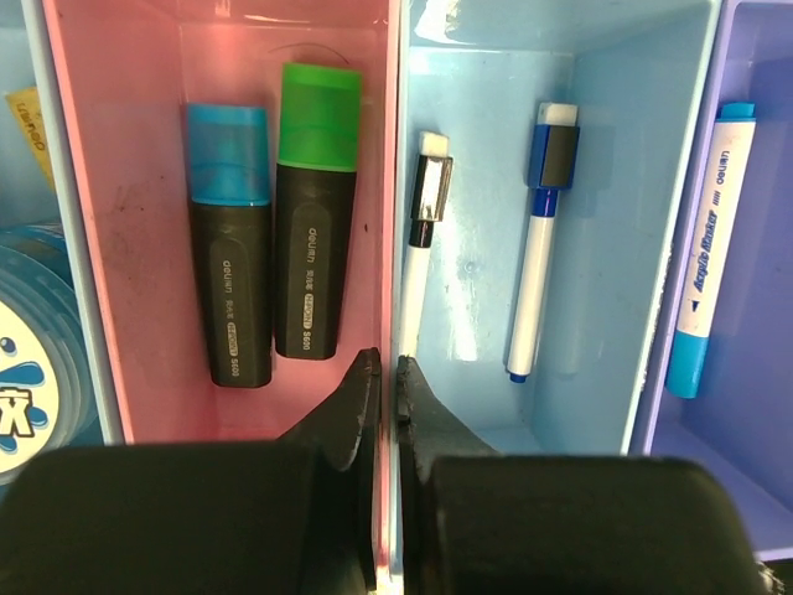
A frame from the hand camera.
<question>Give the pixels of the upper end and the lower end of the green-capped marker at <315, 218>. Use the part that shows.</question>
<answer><325, 66> and <306, 358></answer>
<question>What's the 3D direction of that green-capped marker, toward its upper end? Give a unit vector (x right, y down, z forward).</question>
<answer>[0.13, -0.92, -0.37]</answer>
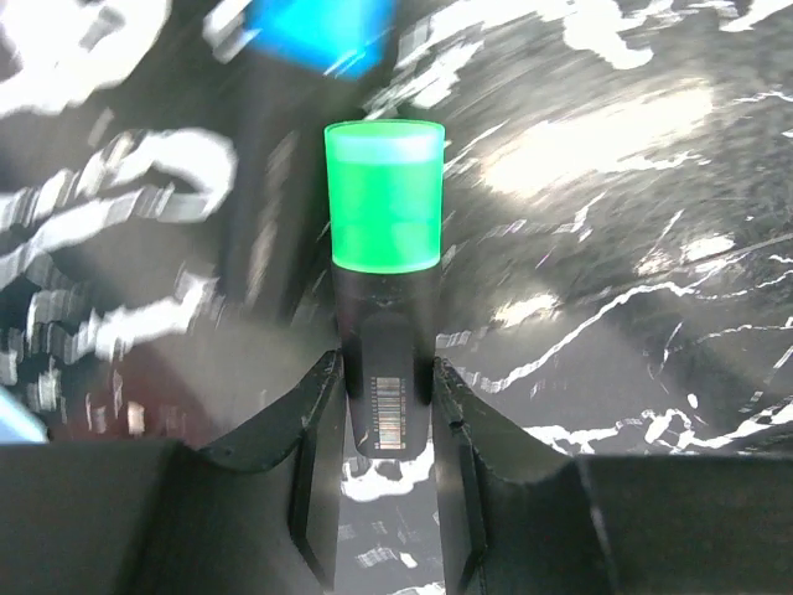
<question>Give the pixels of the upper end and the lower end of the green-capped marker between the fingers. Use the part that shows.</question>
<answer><383, 120> and <391, 458></answer>
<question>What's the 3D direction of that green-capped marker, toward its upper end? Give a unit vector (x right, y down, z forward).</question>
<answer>[-0.01, -0.86, -0.51]</answer>
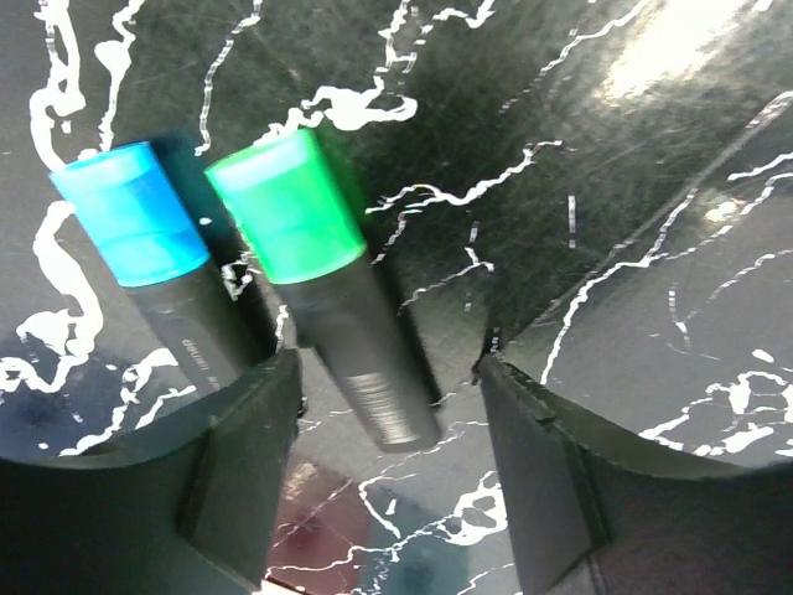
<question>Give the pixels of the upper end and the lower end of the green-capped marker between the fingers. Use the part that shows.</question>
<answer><255, 144> and <418, 453></answer>
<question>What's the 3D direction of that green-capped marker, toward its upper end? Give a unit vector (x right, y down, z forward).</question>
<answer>[-0.33, -0.76, -0.56]</answer>
